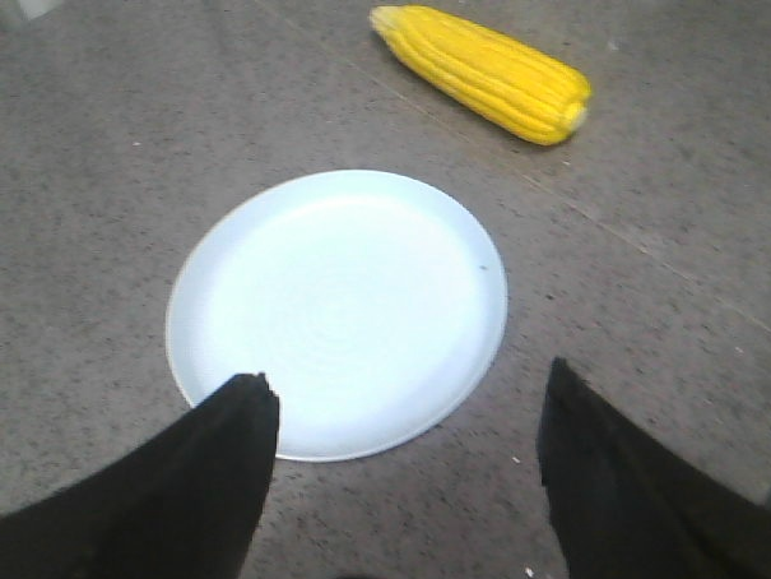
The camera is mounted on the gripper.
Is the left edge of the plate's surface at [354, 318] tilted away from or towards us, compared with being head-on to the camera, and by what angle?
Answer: 8° away from us.
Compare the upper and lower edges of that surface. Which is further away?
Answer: The upper edge.
